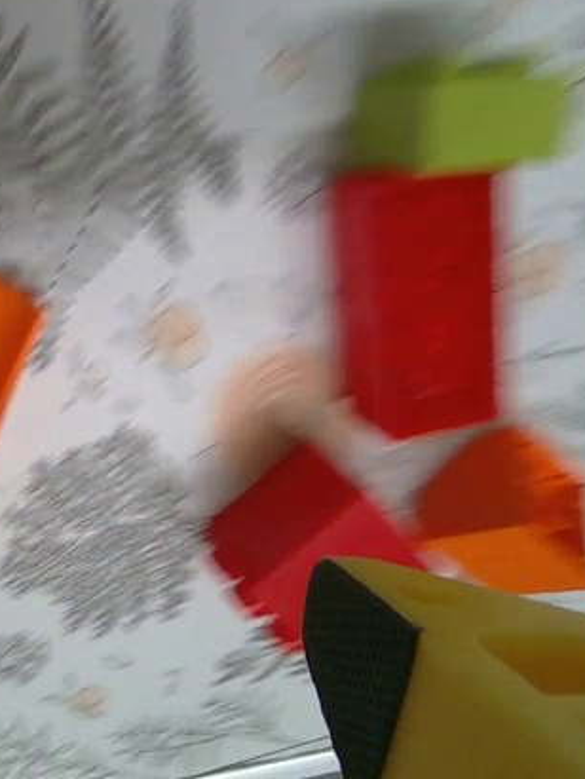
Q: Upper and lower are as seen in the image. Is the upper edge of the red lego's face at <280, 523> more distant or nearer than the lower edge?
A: More distant.
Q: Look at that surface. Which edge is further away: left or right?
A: Left.
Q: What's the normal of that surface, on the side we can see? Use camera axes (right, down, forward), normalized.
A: [-0.55, -0.63, -0.55]
